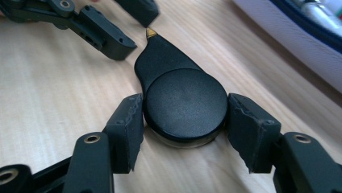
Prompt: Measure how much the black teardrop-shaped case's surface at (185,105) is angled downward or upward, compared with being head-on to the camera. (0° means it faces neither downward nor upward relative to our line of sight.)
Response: 26 degrees up.

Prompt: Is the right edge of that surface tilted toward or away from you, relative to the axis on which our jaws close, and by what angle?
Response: 3 degrees toward.

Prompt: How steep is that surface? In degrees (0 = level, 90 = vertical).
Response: 3 degrees.

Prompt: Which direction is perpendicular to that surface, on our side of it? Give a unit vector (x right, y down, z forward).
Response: x=-0.05, y=-0.48, z=-0.87

